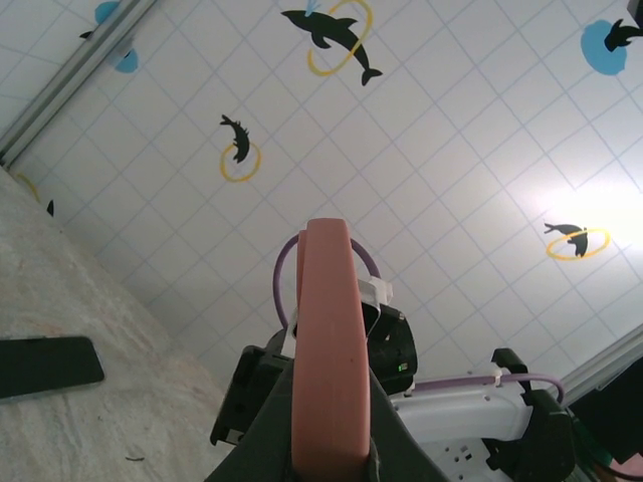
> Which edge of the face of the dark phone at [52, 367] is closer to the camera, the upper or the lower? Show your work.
Normal (right, down, forward): (0.77, -0.62, -0.17)
Result: lower
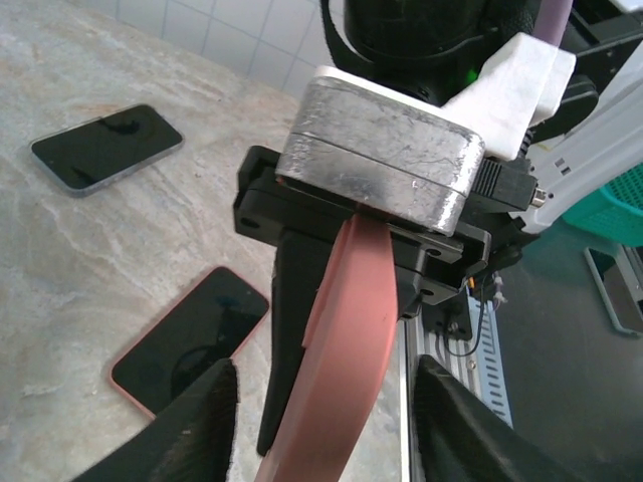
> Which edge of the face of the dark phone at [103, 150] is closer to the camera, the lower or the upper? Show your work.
Normal (right, down, forward): (0.44, -0.51, -0.74)
Result: lower
